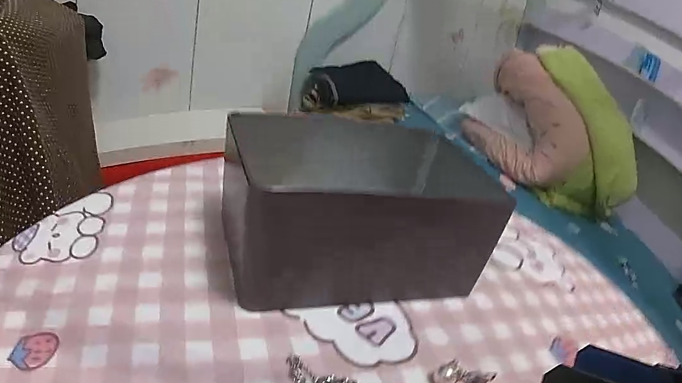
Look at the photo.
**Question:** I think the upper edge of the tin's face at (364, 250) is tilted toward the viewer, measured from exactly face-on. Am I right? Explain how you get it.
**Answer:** Normal (right, down, forward): [0.32, 0.51, -0.80]
Result: Yes.

